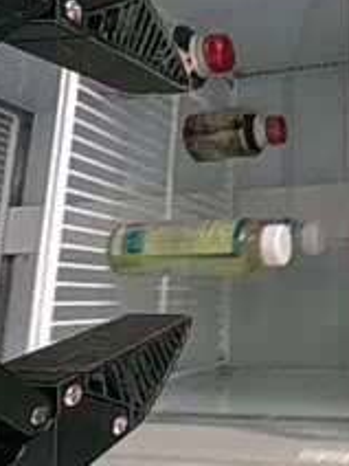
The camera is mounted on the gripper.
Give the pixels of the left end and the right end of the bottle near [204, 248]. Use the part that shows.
[108, 250] and [291, 247]
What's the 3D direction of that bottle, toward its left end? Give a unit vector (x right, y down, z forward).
(-0.87, 0.01, 0.50)
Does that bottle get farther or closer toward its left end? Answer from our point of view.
Farther.
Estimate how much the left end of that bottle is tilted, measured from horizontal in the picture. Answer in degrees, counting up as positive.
-1
